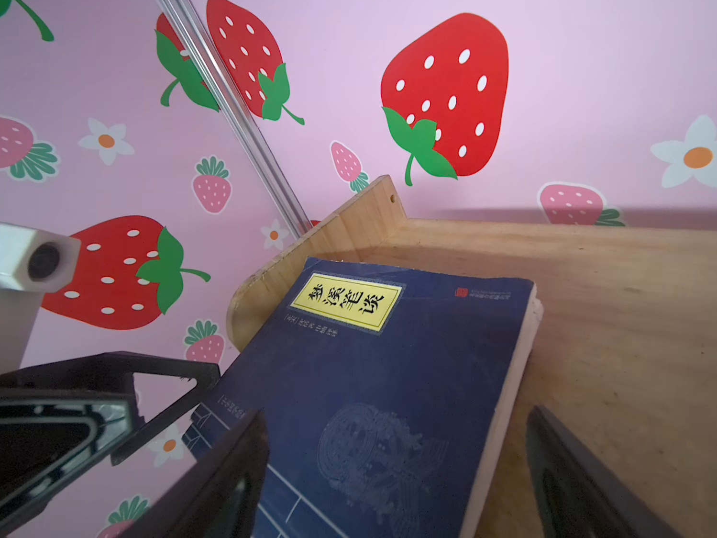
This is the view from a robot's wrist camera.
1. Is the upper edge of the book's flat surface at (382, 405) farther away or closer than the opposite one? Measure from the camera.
Farther away
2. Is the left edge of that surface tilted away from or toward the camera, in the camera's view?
Away
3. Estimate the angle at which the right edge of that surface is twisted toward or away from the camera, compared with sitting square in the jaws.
Toward by 25°
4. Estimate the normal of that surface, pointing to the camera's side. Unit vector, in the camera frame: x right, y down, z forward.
x=-0.48, y=-0.67, z=-0.56
